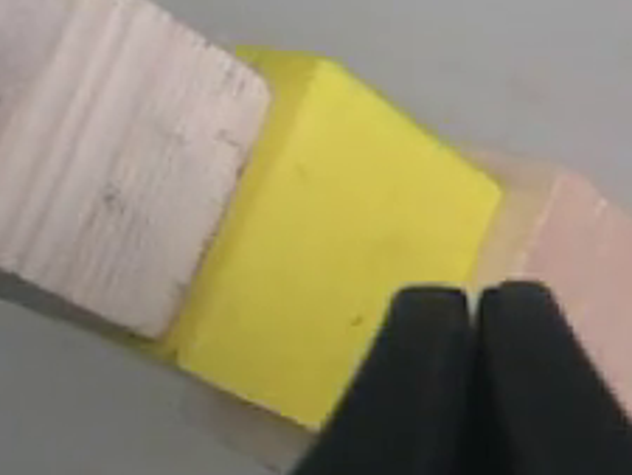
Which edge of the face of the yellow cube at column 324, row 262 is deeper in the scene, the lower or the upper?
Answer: The lower edge
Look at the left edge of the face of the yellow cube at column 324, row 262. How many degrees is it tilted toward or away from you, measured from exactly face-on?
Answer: Toward me by 39°
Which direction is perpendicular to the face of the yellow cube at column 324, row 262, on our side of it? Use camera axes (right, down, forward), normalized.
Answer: [0.60, 0.25, -0.76]
